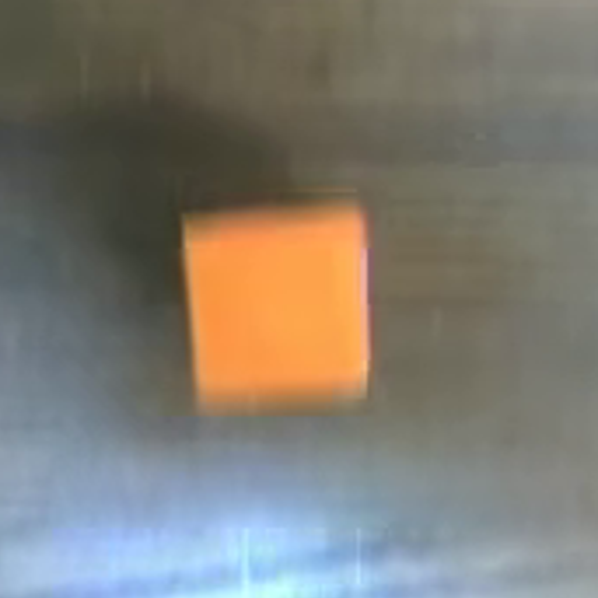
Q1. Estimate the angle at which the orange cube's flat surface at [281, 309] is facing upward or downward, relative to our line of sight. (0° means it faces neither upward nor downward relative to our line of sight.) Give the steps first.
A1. Normal (right, down, forward): [-0.04, -0.04, -1.00]
Result: Up by 2°.

